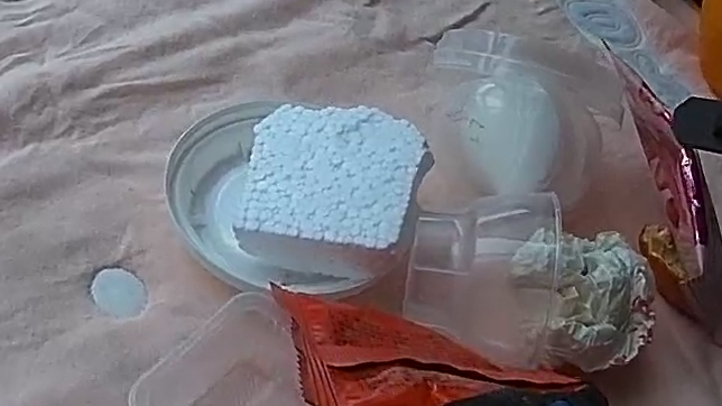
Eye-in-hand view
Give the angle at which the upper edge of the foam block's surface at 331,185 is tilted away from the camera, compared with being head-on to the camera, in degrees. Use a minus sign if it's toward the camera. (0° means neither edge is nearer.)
39
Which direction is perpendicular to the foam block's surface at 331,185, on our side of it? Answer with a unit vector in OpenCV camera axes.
x=-0.02, y=-0.61, z=-0.80
